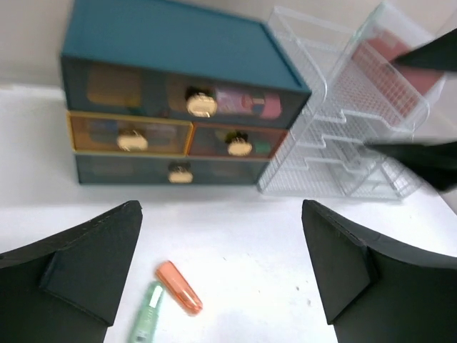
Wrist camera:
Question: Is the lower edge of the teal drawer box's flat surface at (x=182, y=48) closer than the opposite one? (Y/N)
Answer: Y

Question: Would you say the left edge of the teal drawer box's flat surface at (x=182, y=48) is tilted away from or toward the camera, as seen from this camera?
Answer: toward

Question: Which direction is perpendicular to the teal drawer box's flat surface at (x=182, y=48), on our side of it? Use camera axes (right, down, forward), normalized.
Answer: (0.30, -0.64, -0.71)

